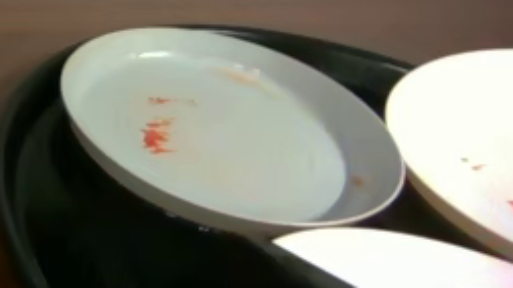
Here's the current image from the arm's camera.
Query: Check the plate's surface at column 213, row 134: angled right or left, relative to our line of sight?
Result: Right.
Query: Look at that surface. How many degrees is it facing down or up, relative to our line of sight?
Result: 53 degrees up.
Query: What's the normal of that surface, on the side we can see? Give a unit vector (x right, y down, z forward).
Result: x=0.33, y=-0.76, z=-0.56
